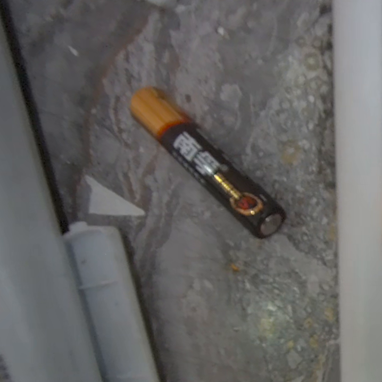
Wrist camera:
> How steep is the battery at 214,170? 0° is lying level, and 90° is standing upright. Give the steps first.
Ends: left 135,92; right 276,230
Axis, right to left (right, down, forward): [-0.57, -0.60, 0.57]
Up: [-0.67, -0.07, -0.73]
Result: 0°
